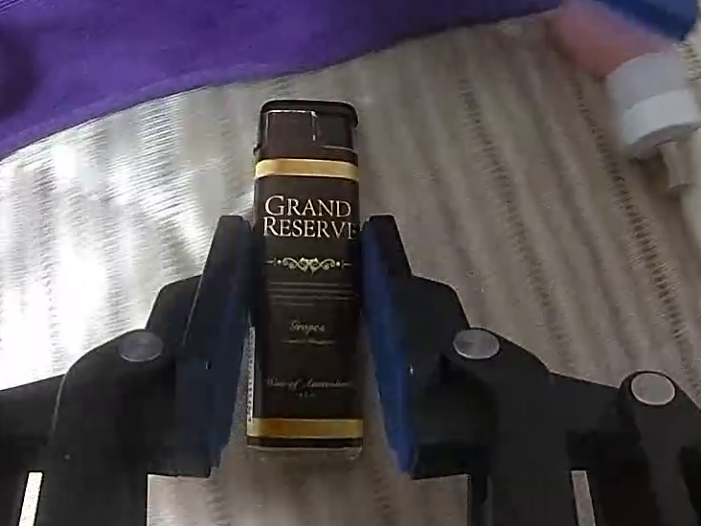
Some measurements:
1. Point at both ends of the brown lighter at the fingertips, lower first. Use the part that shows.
(309, 450) and (307, 99)
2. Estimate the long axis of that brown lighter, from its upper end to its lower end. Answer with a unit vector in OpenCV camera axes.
(0.03, 0.98, -0.20)
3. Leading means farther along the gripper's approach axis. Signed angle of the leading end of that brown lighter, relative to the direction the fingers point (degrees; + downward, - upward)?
-46
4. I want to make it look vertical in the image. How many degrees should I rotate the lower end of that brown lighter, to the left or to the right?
0 degrees
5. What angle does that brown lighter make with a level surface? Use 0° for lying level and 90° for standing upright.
3 degrees
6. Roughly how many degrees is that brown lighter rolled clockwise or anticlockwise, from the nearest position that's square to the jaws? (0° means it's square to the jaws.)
0 degrees
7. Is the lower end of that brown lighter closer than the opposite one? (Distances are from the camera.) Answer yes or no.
yes
